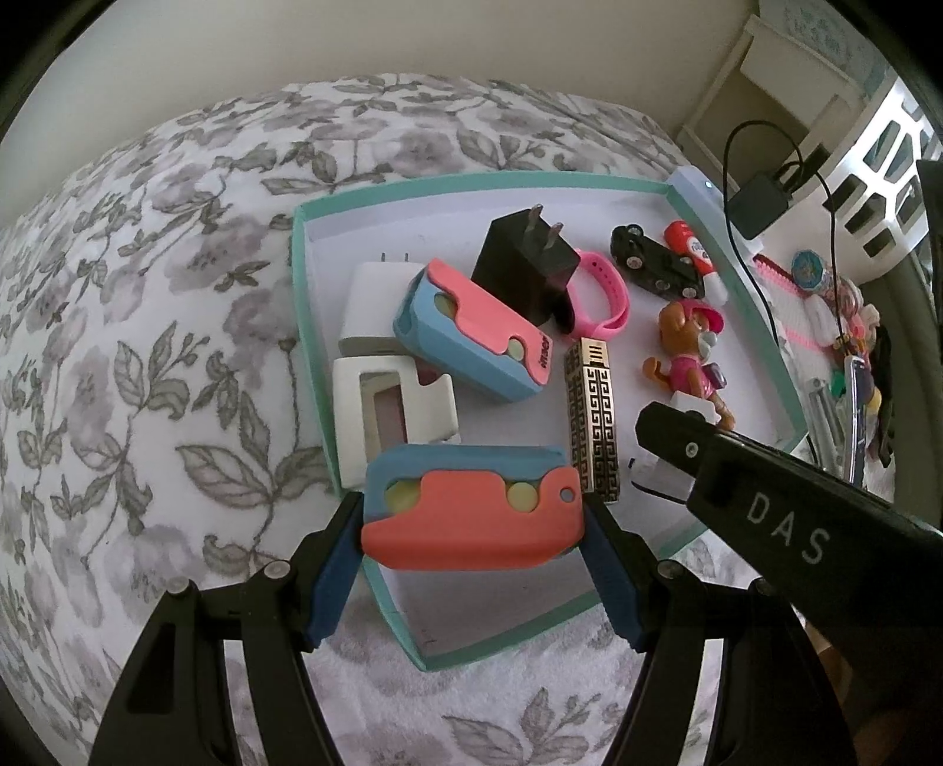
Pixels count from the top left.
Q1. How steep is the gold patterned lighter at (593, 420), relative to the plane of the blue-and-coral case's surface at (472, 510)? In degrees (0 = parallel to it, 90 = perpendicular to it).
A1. 13°.

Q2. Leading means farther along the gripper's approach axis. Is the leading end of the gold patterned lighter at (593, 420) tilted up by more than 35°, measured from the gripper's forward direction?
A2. Yes.

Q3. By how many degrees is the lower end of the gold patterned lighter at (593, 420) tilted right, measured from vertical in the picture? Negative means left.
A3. 6

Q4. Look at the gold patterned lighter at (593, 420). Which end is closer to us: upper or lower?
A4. Lower.

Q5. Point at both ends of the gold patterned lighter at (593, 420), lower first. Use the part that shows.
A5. (599, 503) and (582, 338)

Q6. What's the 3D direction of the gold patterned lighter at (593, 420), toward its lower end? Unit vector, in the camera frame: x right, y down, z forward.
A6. x=0.00, y=0.92, z=-0.39

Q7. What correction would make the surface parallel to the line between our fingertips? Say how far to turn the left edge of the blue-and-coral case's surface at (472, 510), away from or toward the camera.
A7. Turn it 7° away from the camera.

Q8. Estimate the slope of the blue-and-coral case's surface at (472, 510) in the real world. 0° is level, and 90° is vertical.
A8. 14°.

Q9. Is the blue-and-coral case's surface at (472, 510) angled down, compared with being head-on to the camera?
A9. No.

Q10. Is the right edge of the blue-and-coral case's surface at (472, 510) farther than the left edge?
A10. Yes.

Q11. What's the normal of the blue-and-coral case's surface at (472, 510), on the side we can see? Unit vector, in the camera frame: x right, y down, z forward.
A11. x=0.13, y=-0.58, z=-0.80

